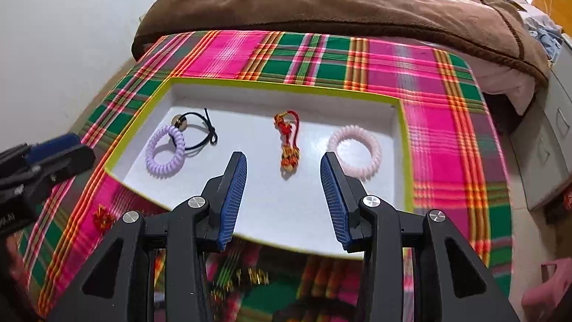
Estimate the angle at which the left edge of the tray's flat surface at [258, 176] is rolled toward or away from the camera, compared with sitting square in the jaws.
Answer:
6° away
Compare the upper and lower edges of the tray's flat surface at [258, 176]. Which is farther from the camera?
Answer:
Upper
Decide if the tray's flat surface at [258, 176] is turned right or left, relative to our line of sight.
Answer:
Left
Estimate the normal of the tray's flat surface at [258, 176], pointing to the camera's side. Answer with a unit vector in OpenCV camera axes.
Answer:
(-0.09, -0.49, -0.87)
